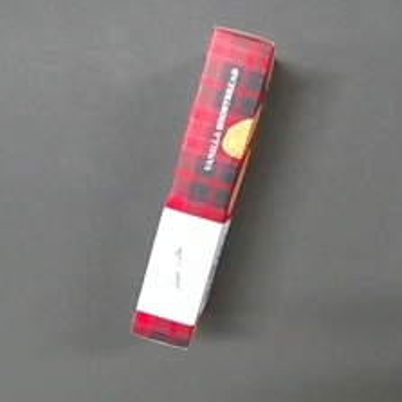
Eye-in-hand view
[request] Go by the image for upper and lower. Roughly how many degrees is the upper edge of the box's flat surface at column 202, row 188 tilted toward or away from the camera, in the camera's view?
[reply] 6 degrees toward
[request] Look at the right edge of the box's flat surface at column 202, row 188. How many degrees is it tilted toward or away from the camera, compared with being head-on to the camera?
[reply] 5 degrees toward
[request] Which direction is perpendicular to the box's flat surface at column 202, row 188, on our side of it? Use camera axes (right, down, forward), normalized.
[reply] (-0.08, 0.13, -0.99)
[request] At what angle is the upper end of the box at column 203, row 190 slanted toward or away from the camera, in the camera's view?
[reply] 7 degrees toward
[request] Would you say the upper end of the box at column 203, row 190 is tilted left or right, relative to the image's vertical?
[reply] right
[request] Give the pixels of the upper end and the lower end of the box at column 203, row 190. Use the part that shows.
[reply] column 249, row 34 and column 159, row 342
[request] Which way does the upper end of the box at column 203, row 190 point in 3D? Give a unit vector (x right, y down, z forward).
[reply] (0.28, -0.95, -0.14)
